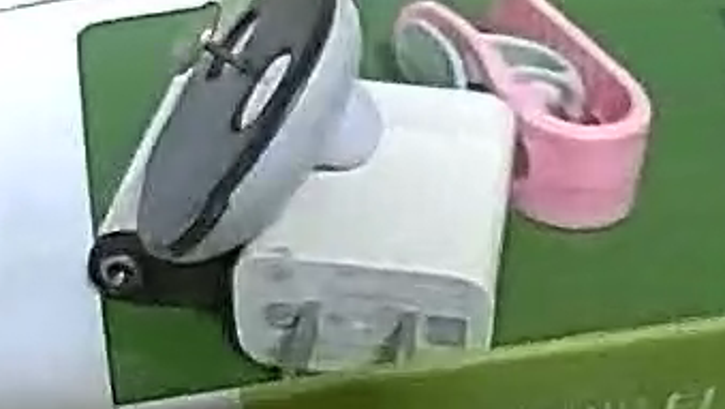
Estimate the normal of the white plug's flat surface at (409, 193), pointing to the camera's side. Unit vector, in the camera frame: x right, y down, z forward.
x=0.06, y=-0.75, z=-0.66
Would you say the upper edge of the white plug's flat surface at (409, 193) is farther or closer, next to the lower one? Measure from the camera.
Farther.
